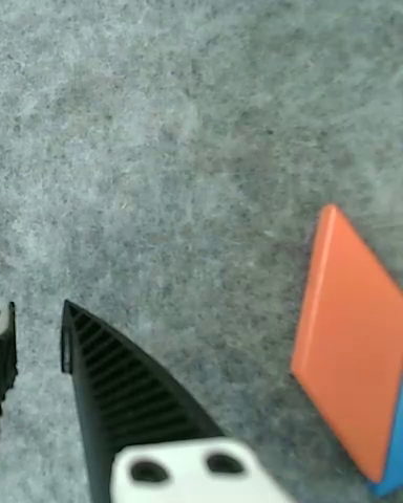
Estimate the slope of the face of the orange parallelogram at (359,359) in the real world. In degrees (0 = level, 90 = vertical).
1°

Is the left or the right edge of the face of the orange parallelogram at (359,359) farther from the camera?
right

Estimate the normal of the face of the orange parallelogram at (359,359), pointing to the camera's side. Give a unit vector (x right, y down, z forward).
[0.08, -0.04, -1.00]

